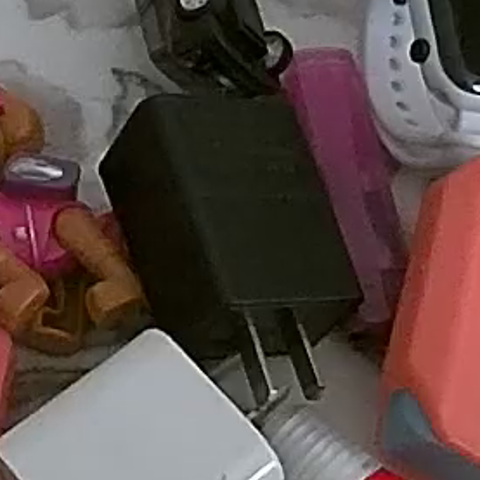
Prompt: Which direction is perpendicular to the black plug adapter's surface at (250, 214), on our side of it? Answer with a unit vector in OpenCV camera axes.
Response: x=0.43, y=-0.47, z=-0.77

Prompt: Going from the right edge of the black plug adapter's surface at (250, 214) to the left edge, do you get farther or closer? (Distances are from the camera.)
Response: closer

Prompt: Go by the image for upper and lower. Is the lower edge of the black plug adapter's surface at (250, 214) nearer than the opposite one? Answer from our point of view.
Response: yep

